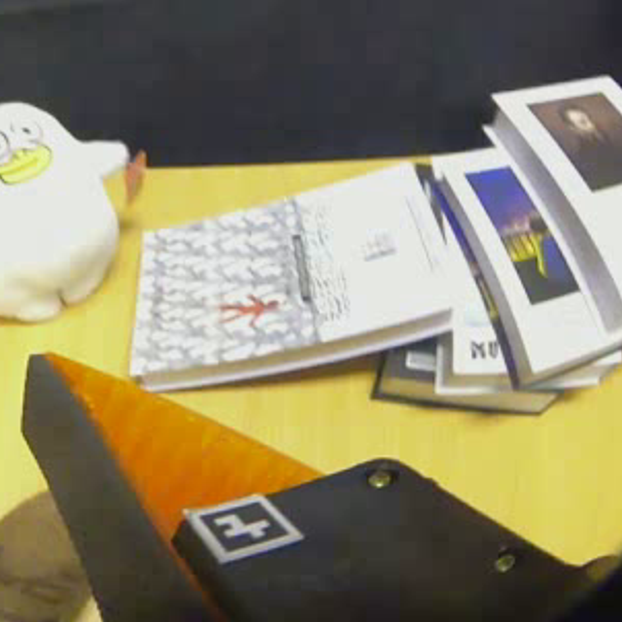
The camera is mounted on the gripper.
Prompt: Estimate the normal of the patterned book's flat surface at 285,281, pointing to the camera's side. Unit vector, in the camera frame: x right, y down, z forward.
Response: x=-0.14, y=-0.58, z=-0.81

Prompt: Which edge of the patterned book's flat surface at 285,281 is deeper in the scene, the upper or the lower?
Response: The upper edge.

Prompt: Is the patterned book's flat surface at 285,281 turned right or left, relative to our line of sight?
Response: Left.

